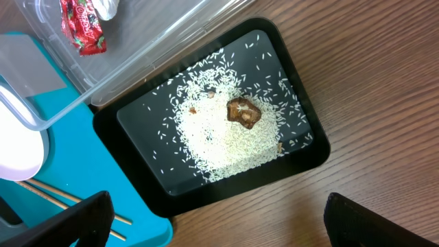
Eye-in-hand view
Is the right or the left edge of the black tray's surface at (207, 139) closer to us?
right

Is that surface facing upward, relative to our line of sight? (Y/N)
N

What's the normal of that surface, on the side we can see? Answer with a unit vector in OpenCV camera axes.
(-0.18, 0.34, -0.92)

